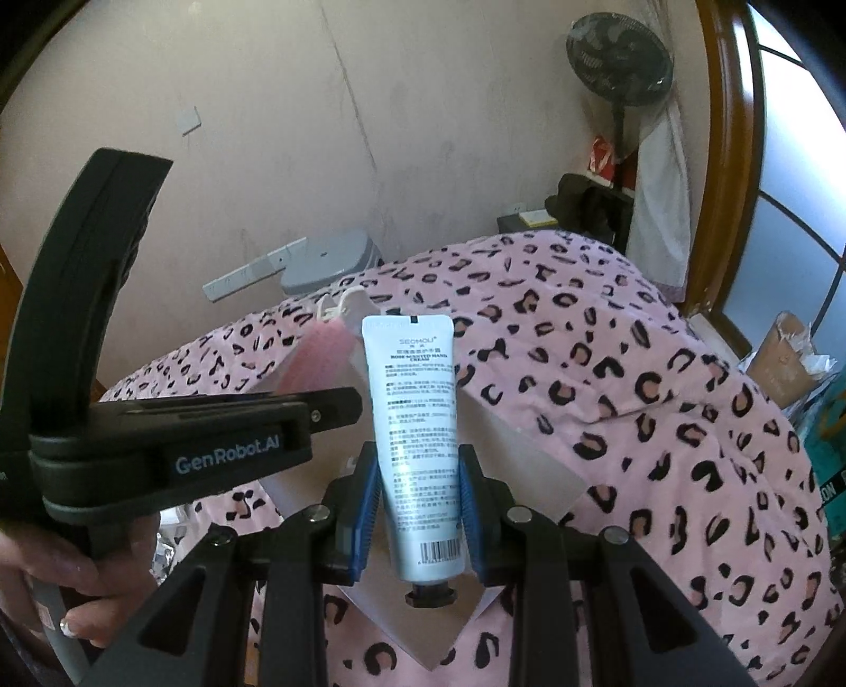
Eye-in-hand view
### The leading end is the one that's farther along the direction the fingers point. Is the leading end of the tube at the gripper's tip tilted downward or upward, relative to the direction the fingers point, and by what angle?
52 degrees upward.

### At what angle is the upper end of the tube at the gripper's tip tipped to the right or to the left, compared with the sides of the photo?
5 degrees to the left.

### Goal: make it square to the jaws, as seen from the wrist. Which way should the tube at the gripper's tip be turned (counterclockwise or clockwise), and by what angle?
Turn it 6 degrees clockwise.

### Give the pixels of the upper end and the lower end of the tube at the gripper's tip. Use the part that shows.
(x=407, y=312) and (x=431, y=607)

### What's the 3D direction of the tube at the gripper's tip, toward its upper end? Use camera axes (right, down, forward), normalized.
(-0.08, -0.89, 0.45)

